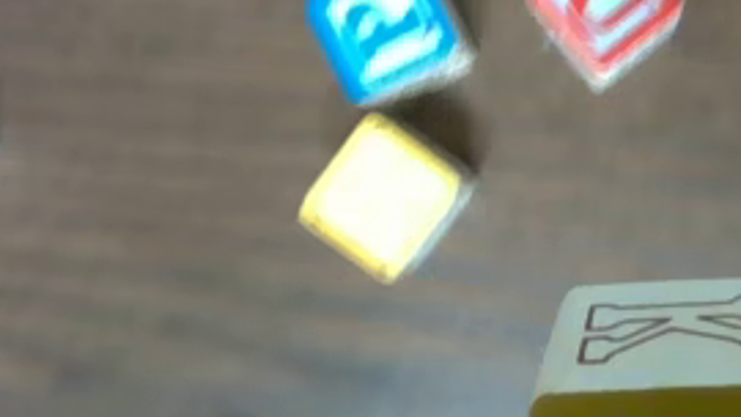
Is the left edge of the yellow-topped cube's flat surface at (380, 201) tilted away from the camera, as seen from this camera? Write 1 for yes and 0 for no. 1
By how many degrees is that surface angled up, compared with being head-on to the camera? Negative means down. -2
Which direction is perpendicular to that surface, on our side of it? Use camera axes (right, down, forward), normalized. (-0.25, 0.05, -0.97)
